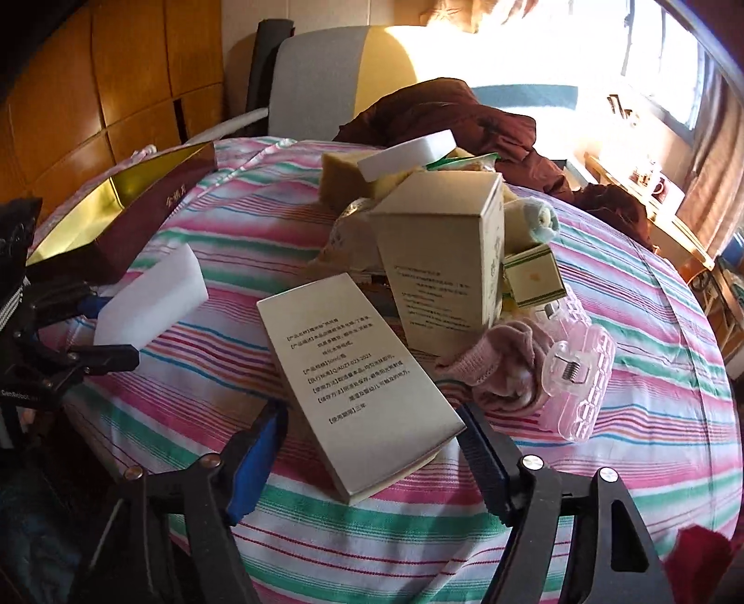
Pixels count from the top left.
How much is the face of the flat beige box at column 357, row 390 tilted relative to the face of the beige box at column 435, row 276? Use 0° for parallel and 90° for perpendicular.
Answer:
85°
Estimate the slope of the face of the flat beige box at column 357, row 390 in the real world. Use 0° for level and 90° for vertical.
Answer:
3°
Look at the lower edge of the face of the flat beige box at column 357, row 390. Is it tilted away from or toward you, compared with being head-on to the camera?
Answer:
Toward
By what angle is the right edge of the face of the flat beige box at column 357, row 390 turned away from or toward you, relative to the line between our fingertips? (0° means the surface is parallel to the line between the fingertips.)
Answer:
1° away
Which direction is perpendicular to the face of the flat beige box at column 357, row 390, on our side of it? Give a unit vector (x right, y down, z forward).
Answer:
x=0.03, y=-0.69, z=-0.72
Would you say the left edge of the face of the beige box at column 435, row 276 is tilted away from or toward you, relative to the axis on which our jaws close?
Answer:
Away
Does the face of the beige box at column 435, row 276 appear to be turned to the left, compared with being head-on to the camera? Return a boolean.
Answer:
True
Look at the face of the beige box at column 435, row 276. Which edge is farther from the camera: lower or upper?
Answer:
Lower
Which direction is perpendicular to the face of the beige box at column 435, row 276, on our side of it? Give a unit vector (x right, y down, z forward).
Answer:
x=-0.50, y=0.67, z=-0.55
